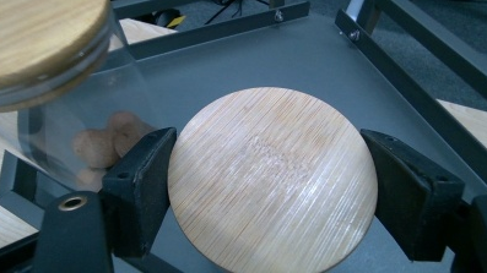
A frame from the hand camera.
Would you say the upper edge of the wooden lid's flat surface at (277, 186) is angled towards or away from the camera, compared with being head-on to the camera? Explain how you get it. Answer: Normal (right, down, forward): (-0.01, -0.42, -0.91)
Result: Away from the camera.
